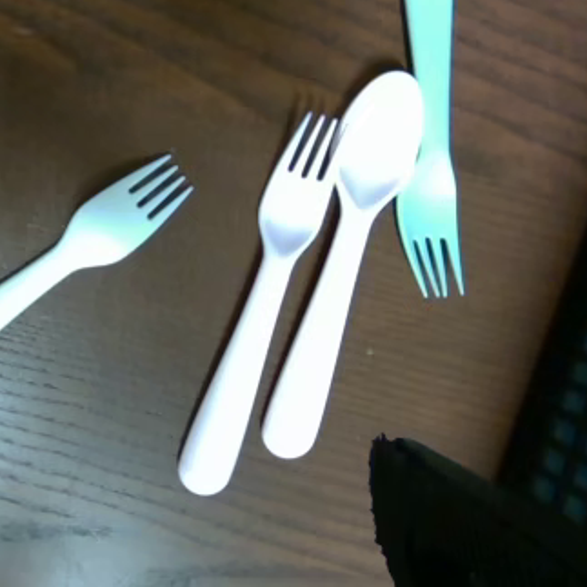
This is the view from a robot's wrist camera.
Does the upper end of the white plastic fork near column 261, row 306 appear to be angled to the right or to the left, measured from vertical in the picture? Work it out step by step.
Ends: upper column 323, row 116; lower column 198, row 494
Result: to the right
